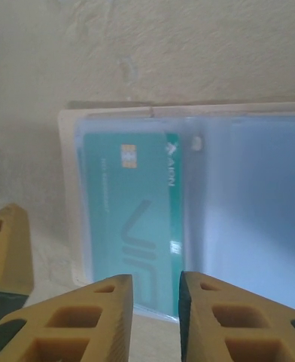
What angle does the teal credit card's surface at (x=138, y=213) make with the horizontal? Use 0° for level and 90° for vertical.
4°

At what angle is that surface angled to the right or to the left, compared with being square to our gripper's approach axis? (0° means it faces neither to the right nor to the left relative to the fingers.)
Left by 32°

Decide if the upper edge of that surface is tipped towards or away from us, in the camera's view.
Towards

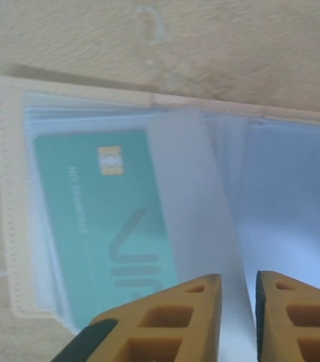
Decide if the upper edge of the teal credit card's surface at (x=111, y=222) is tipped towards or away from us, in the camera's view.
Towards

